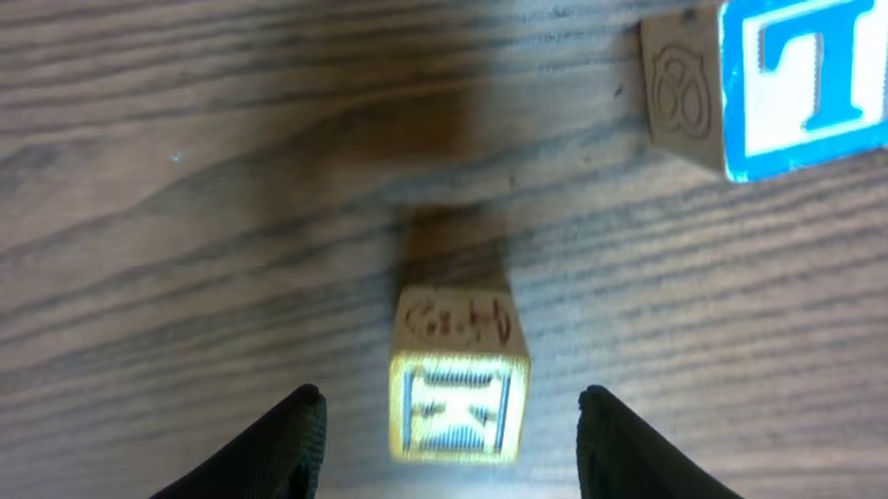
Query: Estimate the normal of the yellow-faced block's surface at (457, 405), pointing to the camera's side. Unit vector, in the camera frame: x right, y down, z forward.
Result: x=0.01, y=0.32, z=-0.95
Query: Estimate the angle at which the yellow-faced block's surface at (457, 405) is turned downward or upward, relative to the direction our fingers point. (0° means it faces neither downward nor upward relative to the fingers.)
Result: up by 7°
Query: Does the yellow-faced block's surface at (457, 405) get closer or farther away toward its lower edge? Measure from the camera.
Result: farther away
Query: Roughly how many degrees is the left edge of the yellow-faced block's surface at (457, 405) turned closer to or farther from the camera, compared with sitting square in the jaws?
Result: closer by 1°
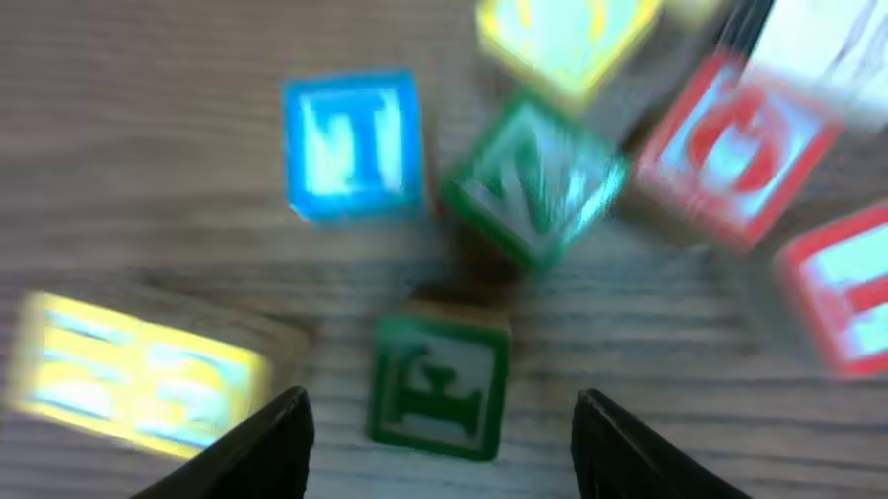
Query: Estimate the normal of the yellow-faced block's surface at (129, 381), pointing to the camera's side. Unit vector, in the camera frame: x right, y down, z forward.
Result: x=-0.11, y=-0.01, z=-0.99
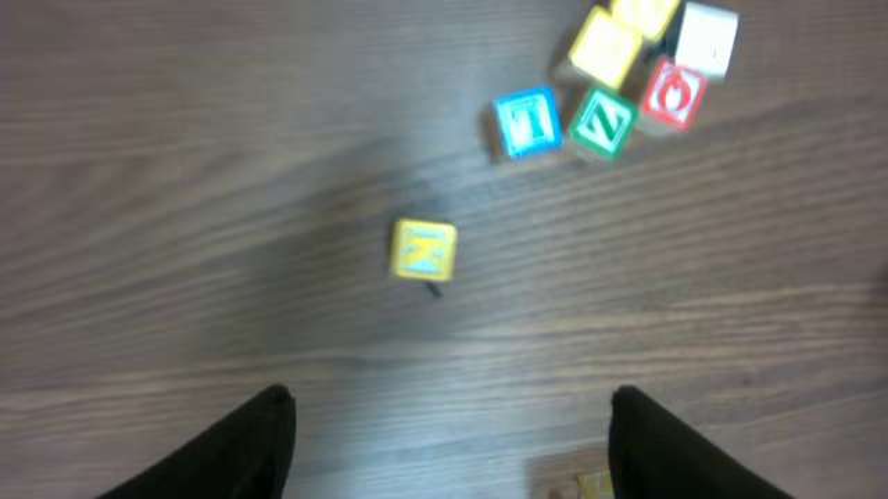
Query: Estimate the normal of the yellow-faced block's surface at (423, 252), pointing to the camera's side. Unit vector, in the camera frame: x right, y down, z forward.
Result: x=0.10, y=0.15, z=-0.98
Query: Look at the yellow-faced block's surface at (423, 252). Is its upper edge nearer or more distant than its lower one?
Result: nearer
